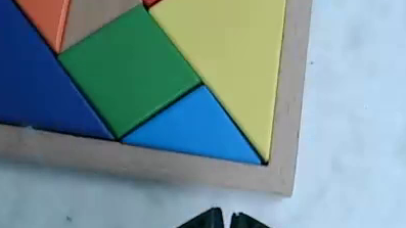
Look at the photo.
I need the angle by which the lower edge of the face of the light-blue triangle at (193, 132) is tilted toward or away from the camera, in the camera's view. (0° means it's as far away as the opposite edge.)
14 degrees toward
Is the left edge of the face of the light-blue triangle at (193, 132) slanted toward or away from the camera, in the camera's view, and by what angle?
3 degrees away
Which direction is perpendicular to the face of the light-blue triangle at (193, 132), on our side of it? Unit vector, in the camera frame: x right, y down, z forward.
[-0.03, -0.29, -0.96]
